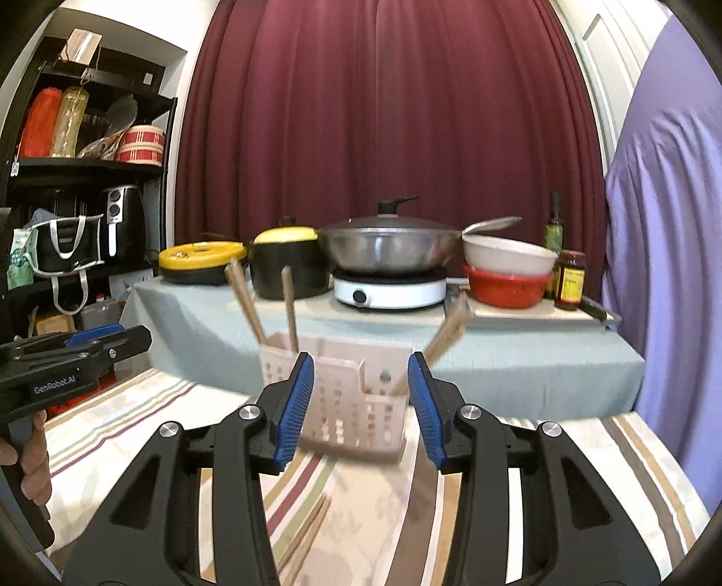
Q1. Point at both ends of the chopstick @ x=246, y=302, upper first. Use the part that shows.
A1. x=229, y=260 and x=264, y=343

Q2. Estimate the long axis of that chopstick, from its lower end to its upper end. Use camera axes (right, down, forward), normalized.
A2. x=-0.22, y=-0.88, z=-0.42

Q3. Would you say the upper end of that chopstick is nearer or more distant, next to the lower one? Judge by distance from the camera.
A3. nearer

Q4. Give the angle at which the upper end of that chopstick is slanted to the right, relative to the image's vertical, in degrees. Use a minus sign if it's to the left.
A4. -23

